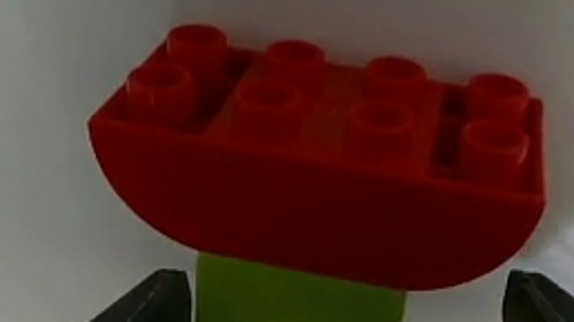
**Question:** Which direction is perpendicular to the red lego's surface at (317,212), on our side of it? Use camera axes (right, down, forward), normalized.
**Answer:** [-0.23, 0.61, -0.76]

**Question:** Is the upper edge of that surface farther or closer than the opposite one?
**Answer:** closer

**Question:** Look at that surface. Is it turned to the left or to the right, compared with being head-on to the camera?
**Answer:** left

